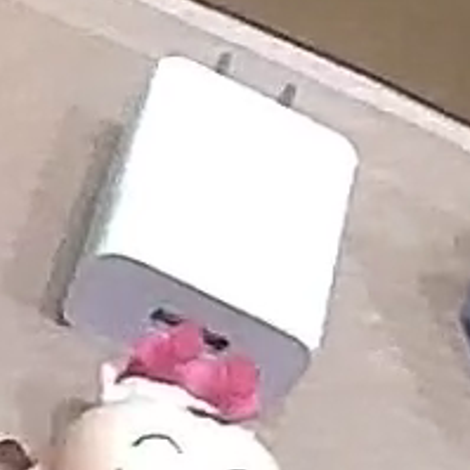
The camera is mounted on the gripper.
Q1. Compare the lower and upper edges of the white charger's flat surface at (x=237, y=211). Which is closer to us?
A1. the lower edge

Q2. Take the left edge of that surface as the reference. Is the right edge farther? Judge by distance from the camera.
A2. yep

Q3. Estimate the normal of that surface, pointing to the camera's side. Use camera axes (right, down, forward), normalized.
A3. [0.45, -0.55, -0.71]

